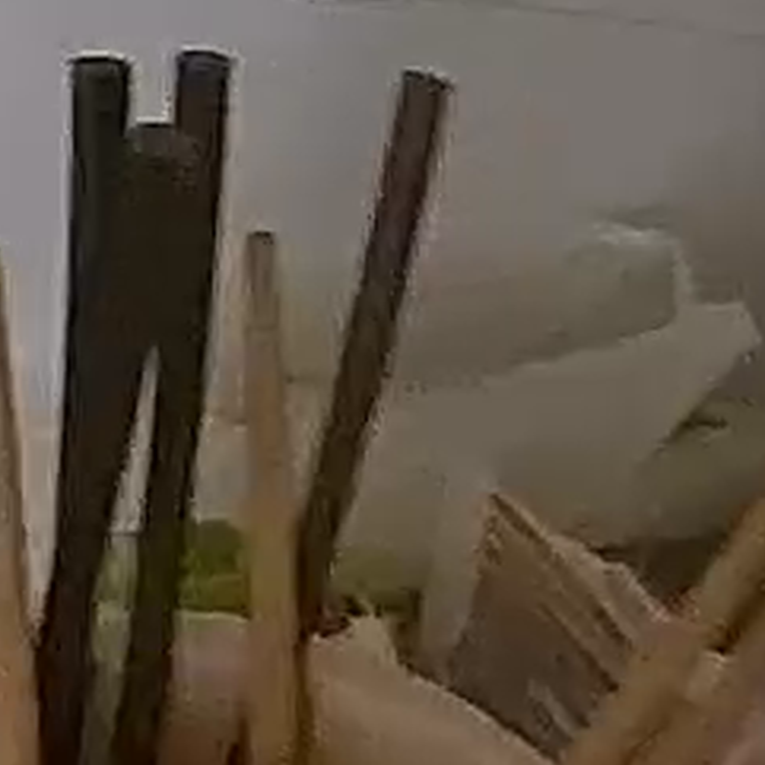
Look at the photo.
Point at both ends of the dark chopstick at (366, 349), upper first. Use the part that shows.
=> (426, 72) and (293, 624)
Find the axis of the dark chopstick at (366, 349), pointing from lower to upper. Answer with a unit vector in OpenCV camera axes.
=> (0.26, -0.91, -0.31)
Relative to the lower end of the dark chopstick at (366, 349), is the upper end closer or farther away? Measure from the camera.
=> closer
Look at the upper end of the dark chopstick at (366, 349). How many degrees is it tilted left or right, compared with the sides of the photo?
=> 14 degrees right
